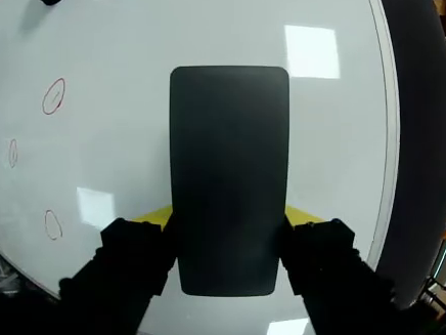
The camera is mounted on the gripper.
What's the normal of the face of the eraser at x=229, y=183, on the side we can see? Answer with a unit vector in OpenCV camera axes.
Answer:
(-0.03, 0.23, -0.97)
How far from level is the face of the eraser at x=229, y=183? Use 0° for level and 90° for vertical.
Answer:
4 degrees.
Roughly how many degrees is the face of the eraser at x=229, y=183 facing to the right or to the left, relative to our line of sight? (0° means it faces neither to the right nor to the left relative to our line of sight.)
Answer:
0 degrees.
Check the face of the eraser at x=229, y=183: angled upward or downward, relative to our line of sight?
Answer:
Downward.
